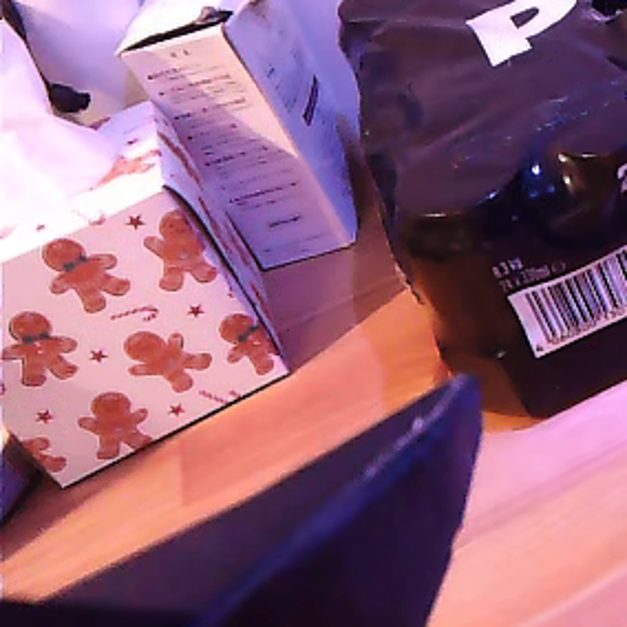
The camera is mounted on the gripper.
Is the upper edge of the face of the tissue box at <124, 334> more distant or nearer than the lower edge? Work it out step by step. Normal (right, down, forward): (0.19, 0.55, -0.81)
Result: Nearer
